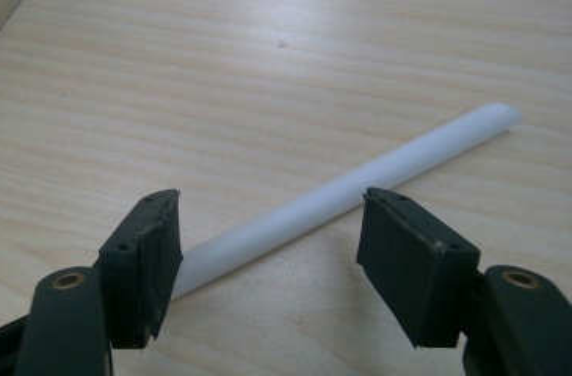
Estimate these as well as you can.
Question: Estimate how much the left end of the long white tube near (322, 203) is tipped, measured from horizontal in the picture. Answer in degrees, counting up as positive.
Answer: -27

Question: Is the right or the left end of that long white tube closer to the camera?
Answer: The left end.

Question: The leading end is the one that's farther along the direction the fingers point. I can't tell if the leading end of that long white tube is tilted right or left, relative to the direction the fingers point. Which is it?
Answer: Right.

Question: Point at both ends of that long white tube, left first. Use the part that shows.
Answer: (165, 282) and (514, 107)

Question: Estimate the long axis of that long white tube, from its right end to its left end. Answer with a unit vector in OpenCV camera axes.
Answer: (-0.86, 0.42, -0.28)

